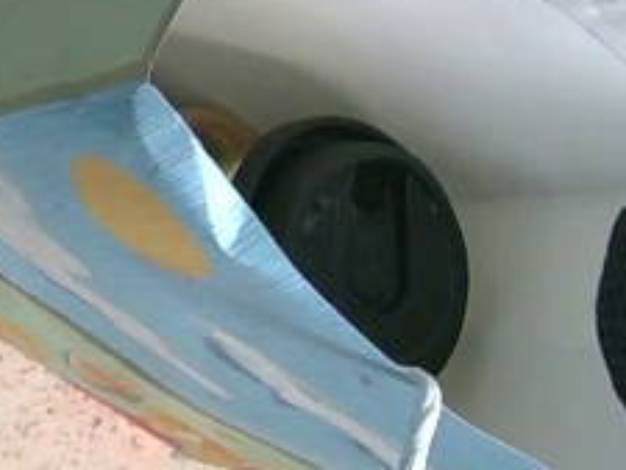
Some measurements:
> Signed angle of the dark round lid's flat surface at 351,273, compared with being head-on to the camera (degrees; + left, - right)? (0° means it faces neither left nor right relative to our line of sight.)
-42
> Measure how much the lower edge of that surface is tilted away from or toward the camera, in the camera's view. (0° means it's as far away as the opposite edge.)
3 degrees away from the camera
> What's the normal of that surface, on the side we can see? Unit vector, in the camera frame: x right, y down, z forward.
x=0.64, y=0.02, z=-0.77
